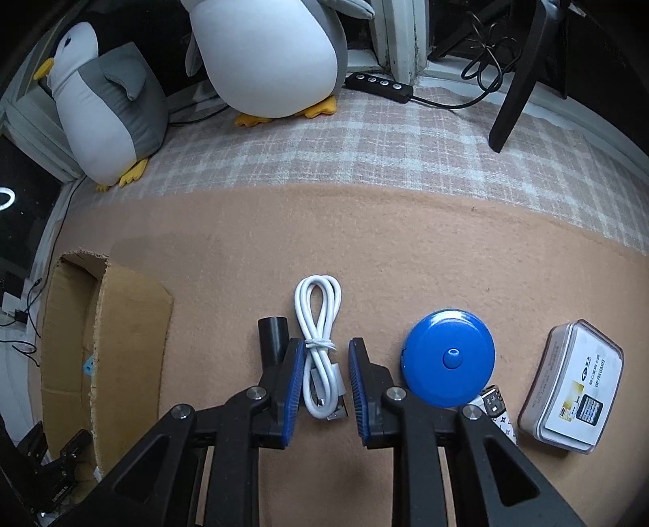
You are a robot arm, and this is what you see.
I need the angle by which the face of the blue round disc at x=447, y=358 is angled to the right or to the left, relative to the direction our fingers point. 13 degrees left
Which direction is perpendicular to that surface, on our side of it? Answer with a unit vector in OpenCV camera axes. x=-0.20, y=-0.33, z=-0.92
